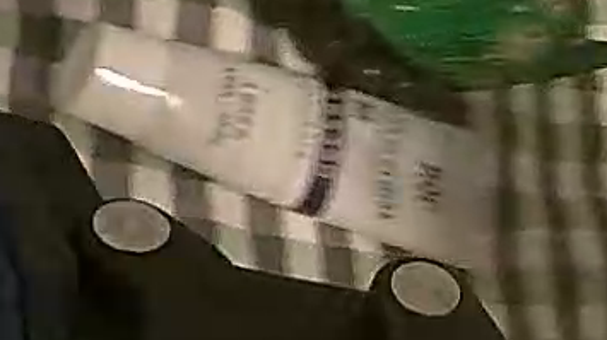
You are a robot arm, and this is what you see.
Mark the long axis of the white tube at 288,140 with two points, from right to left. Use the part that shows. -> 502,214 and 70,60
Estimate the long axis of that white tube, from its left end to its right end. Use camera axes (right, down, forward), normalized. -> [0.75, 0.28, 0.60]
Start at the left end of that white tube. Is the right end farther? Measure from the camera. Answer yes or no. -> yes
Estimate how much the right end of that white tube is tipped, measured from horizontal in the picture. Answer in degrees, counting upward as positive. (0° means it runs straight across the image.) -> -20
